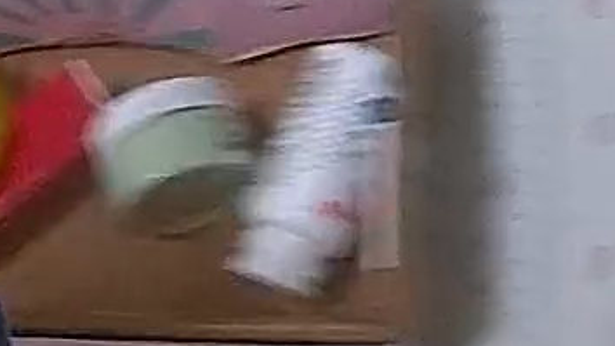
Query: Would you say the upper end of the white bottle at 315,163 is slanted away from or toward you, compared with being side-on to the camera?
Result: away
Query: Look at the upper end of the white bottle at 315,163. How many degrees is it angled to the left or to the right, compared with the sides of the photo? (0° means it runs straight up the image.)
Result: 19° right
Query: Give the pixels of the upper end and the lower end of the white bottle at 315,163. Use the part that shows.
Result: 358,39 and 272,287
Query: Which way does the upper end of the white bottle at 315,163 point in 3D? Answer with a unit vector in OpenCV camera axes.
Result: (0.33, -0.93, 0.13)
